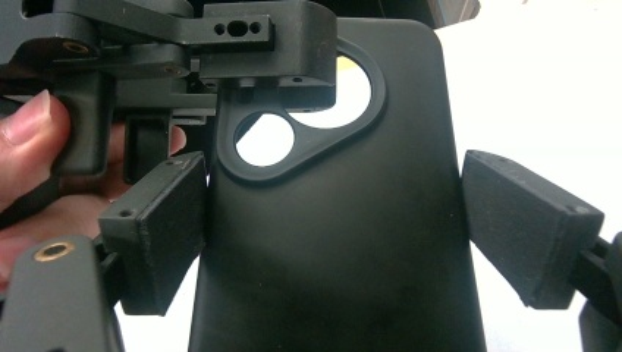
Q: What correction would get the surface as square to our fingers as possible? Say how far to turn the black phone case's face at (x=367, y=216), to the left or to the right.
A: turn it 3 deg left
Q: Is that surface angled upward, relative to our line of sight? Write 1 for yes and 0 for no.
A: 1
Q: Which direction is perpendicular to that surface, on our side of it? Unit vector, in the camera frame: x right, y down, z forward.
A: x=0.05, y=-0.26, z=-0.96
